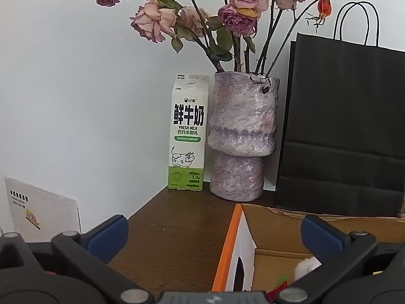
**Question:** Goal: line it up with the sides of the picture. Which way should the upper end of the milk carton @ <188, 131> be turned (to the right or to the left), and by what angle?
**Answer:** turn it 2° to the left

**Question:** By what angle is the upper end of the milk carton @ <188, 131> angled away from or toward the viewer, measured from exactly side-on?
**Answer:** 8° toward the viewer

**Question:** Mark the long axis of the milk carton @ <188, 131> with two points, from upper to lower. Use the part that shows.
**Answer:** <190, 74> and <186, 189>

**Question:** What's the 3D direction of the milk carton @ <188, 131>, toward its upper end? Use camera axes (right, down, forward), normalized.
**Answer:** x=0.04, y=-0.98, z=-0.20

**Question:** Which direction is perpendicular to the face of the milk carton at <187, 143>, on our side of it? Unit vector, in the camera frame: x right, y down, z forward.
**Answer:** x=-0.03, y=0.21, z=-0.98

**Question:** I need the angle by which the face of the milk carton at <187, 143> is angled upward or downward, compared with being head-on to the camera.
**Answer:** 10° downward

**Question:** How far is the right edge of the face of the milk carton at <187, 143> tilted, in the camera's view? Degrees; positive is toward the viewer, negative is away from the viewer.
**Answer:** 5

